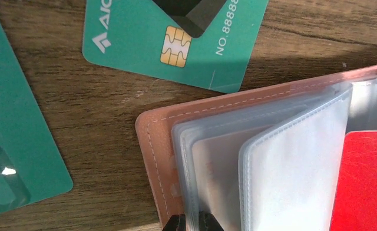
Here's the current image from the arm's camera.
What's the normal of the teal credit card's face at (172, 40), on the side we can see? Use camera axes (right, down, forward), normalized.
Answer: [0.33, 0.31, -0.89]
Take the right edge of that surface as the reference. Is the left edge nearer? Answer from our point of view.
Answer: yes
